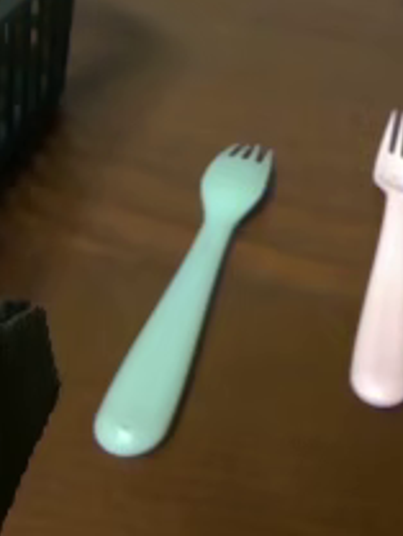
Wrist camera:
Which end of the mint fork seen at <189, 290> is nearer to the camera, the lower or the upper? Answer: The lower end.
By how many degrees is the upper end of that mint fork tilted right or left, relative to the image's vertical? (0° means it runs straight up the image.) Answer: Right by 23°.
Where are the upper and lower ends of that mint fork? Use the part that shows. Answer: <252, 143> and <118, 455>
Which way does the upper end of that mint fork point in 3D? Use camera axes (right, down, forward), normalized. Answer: x=0.28, y=-0.70, z=0.66
